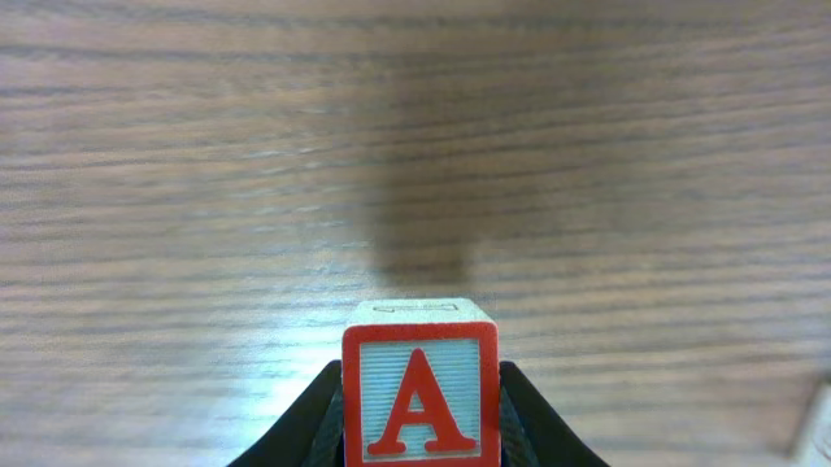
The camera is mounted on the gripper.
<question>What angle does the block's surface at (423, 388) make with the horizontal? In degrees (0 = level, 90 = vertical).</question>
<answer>9 degrees.</answer>
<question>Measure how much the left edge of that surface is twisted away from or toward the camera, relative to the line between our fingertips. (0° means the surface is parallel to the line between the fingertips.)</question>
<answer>3 degrees toward.</answer>
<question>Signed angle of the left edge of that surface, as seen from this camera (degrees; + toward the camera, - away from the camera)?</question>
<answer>4</answer>
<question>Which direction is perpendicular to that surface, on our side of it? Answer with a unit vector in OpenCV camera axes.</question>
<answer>x=0.05, y=-0.03, z=-1.00</answer>
